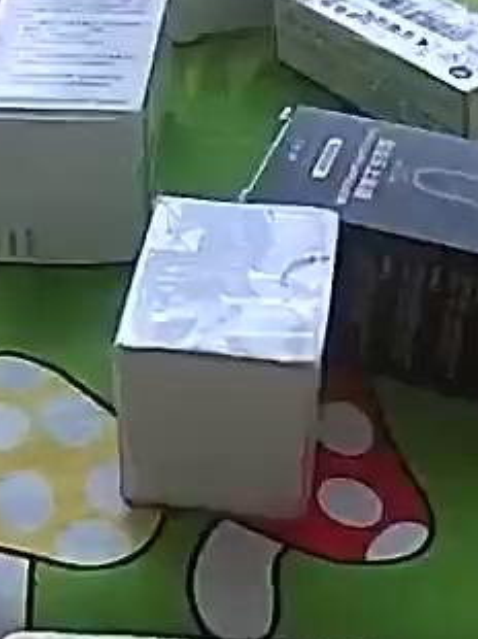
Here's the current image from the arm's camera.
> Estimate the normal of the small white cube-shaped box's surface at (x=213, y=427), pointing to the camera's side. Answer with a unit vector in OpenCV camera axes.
x=-0.12, y=0.68, z=-0.72
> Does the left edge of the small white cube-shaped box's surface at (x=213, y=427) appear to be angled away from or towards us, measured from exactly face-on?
Away
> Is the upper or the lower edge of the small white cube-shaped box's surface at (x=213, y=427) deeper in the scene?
Lower
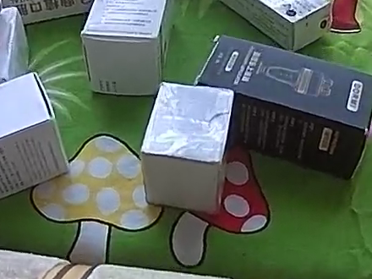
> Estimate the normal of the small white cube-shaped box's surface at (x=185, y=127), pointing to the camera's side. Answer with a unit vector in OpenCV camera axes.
x=-0.03, y=-0.59, z=-0.81
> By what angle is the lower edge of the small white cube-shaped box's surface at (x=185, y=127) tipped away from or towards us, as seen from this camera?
Towards by 38°
